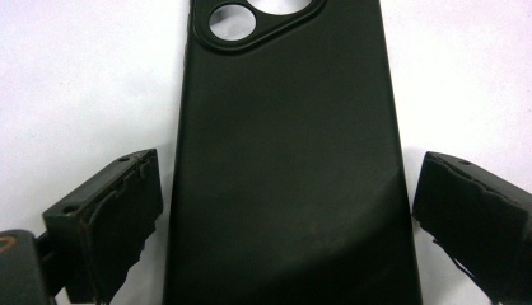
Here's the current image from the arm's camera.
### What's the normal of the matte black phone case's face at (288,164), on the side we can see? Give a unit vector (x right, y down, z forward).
x=0.03, y=-0.27, z=-0.96

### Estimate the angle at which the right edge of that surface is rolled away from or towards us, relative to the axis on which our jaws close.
Away by 1 degree.

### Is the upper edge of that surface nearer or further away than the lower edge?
Further away.

